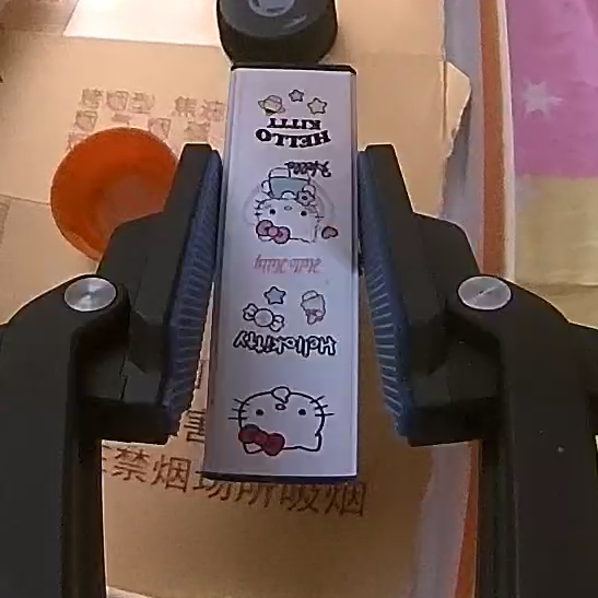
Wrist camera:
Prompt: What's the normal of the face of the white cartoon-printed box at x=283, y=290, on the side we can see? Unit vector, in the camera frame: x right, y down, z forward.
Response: [0.01, -0.20, -0.98]

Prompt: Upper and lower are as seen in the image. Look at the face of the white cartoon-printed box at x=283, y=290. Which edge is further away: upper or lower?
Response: the upper edge

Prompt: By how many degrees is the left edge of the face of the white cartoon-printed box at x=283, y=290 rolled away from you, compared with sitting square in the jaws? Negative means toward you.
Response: 0

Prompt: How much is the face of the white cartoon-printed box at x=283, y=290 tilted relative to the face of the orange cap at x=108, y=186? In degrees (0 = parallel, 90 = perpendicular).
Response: 16 degrees

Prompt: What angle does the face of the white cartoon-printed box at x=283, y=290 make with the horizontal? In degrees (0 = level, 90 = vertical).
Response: 5 degrees

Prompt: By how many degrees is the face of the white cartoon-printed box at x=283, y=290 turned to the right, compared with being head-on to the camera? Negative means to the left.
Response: 0

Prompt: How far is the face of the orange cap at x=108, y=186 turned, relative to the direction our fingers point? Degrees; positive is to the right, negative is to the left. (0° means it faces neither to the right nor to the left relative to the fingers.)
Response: -5

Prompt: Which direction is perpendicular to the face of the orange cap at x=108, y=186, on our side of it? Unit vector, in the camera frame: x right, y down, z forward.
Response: [-0.05, 0.07, -1.00]

